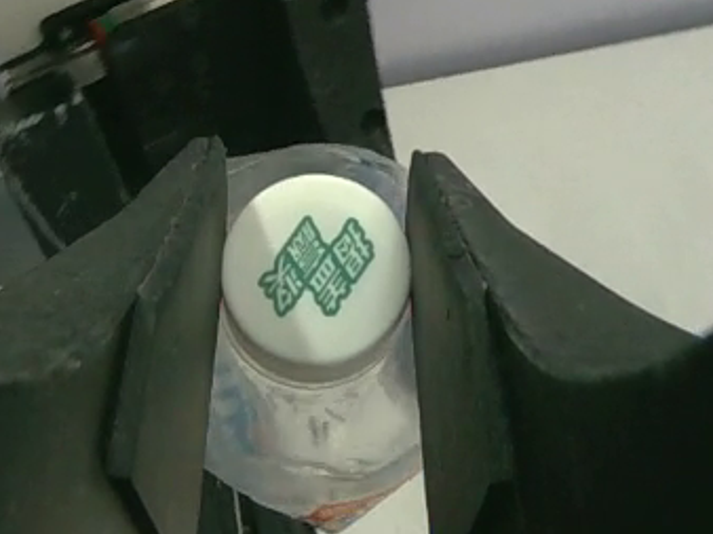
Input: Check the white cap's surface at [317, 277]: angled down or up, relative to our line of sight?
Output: Up.
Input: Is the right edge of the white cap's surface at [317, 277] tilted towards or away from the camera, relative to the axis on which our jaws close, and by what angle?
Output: 2 degrees away.
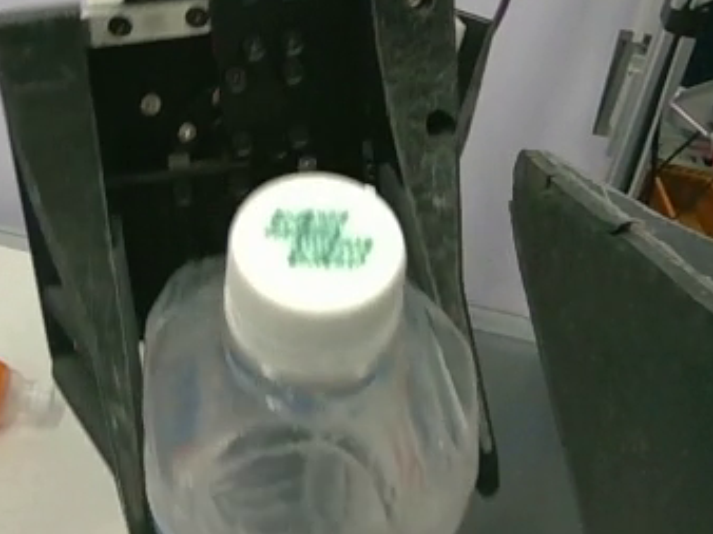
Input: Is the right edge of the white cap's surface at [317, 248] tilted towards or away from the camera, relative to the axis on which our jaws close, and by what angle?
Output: 1 degree towards.
